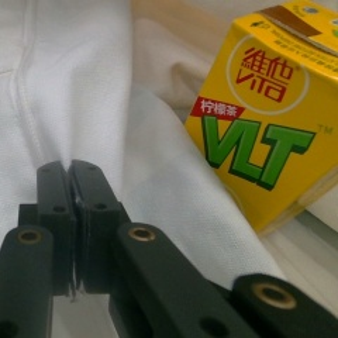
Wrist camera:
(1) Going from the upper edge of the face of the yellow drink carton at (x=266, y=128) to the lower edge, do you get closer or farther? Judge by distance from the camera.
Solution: farther
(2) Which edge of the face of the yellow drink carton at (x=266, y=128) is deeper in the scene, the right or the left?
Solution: left
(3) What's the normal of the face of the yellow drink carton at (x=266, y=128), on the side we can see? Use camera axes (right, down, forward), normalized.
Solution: (-0.70, 0.25, -0.67)
